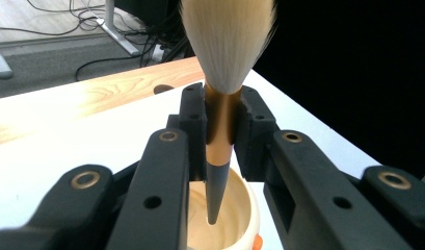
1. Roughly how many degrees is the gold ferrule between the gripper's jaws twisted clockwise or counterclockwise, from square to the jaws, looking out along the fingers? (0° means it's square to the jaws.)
0 degrees.
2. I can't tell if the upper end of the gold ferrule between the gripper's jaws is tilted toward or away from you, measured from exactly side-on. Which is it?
Toward.
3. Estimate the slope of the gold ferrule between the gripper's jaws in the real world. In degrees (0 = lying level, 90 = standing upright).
68 degrees.
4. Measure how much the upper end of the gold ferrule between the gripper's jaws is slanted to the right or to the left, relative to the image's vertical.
Right by 2 degrees.
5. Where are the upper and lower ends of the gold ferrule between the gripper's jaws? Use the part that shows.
(222, 82) and (219, 166)
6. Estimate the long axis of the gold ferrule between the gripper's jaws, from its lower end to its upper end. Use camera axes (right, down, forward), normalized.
(0.02, -0.86, -0.51)
